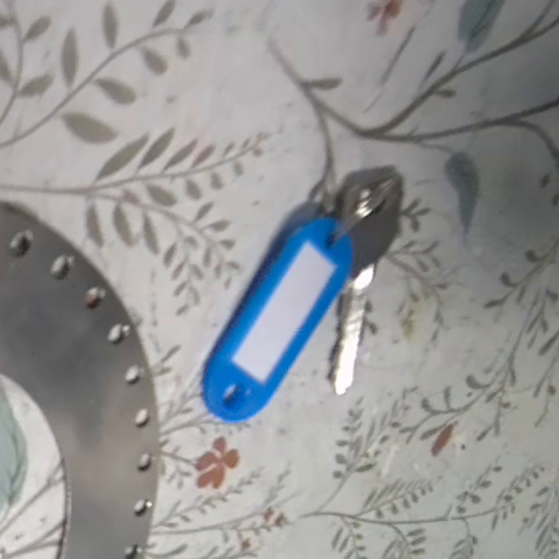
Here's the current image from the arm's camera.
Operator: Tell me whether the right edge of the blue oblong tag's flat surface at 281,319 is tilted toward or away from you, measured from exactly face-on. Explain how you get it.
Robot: Normal (right, down, forward): x=0.75, y=0.25, z=-0.62
Result: Away.
